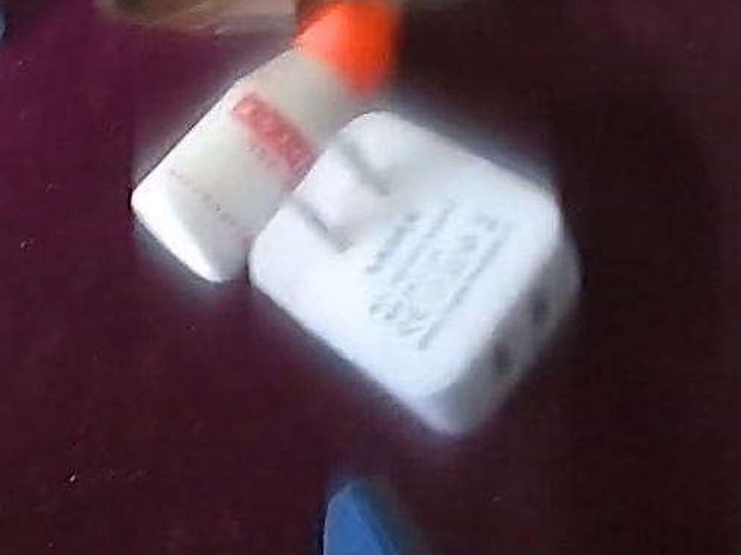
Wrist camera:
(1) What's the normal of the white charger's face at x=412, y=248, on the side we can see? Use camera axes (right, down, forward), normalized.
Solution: x=-0.35, y=-0.40, z=-0.85
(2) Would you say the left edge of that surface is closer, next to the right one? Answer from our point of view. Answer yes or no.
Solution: No
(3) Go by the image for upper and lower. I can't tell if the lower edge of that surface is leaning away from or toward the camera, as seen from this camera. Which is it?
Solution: Toward
